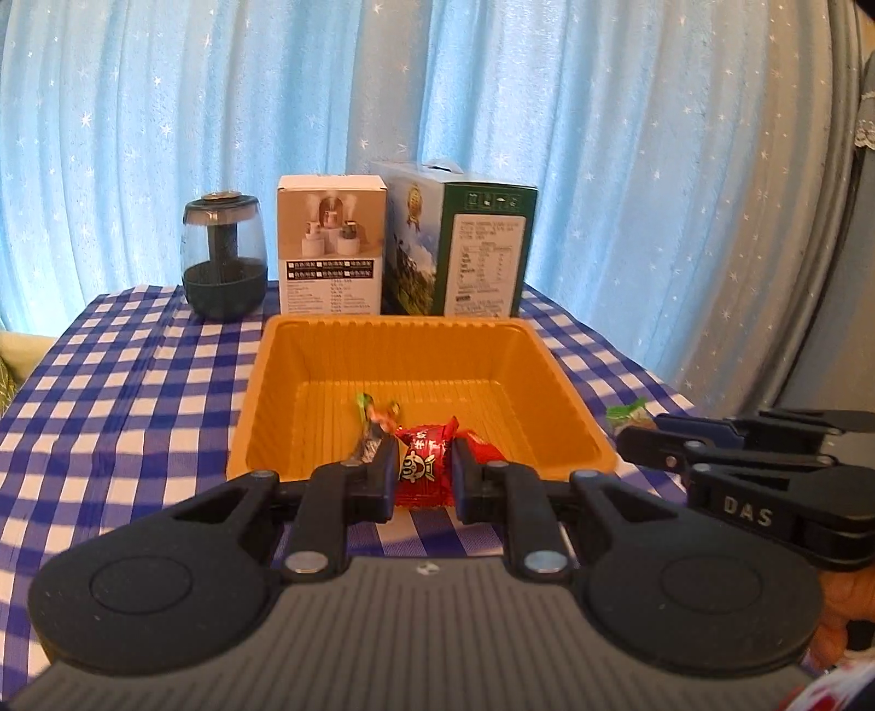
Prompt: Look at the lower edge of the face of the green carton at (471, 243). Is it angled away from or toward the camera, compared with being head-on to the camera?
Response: away from the camera

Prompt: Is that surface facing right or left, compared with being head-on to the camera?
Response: right

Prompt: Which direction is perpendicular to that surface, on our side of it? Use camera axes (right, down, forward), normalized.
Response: (0.39, 0.50, -0.77)

